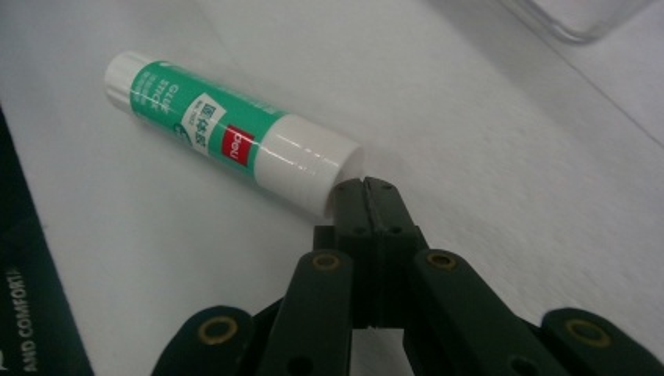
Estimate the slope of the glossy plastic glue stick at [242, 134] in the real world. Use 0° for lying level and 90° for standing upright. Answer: 2°
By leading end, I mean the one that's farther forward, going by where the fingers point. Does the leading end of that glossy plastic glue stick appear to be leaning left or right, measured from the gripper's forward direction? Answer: left
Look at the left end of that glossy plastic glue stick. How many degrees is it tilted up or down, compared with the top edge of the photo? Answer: 25° up
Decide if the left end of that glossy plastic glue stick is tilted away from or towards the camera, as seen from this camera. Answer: away
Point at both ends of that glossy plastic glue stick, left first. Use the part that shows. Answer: [107, 69] and [353, 186]
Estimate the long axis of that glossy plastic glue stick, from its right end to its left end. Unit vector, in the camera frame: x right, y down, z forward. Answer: x=-0.87, y=-0.42, z=0.24
